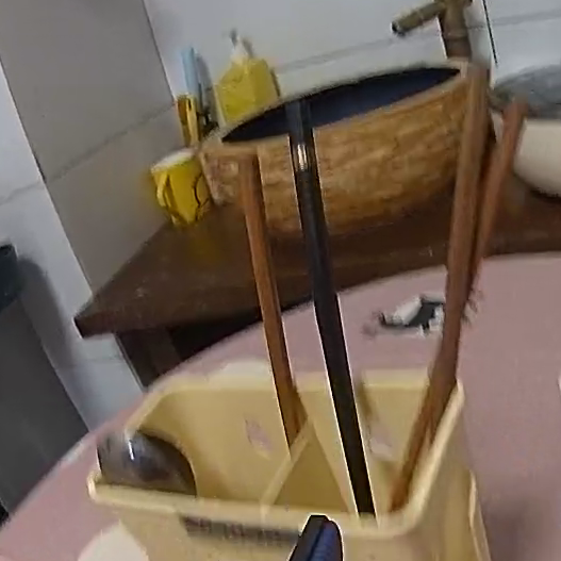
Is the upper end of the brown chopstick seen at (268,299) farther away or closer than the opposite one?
closer

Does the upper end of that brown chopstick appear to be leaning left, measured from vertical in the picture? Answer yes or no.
yes

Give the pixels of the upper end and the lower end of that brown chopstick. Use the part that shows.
(245,154) and (297,444)

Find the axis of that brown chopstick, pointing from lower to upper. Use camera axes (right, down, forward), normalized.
x=-0.17, y=-0.97, z=-0.20

